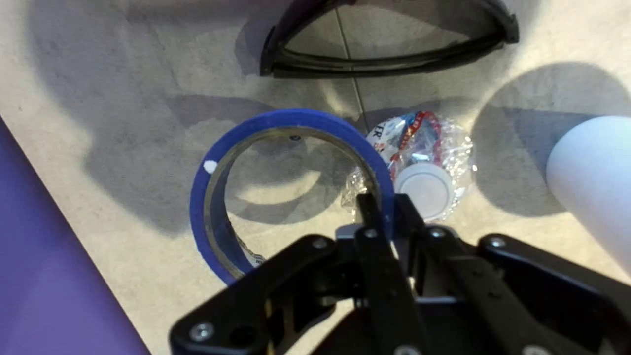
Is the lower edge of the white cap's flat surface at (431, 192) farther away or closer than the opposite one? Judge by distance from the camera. Farther away
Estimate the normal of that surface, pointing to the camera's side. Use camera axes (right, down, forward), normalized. x=-0.14, y=0.16, z=-0.98
